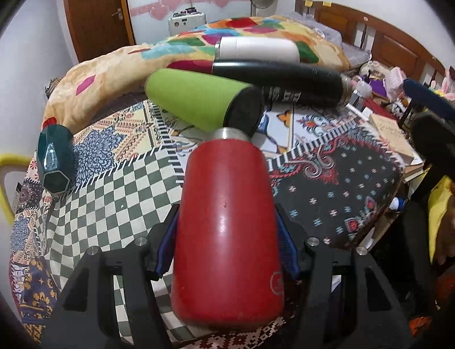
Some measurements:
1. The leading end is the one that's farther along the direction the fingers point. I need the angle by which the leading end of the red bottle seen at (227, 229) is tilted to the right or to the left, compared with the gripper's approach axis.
2° right
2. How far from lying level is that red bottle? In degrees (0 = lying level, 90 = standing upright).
3°
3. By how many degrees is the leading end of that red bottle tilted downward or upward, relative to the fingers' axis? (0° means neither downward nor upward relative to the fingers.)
32° up
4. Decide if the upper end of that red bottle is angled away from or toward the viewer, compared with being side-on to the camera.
Away
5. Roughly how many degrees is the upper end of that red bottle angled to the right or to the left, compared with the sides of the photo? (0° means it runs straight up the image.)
2° right
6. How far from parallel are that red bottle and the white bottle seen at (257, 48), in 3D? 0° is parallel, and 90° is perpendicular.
85°
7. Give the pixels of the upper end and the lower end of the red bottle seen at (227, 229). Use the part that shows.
(230, 128) and (223, 328)
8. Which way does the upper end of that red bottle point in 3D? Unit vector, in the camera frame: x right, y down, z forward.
(0.03, -0.77, 0.63)
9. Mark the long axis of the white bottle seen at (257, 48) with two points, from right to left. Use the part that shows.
(300, 53) and (214, 48)
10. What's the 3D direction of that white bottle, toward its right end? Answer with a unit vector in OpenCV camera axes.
(0.99, 0.06, -0.10)
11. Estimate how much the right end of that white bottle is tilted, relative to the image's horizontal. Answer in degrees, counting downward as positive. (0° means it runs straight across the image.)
3
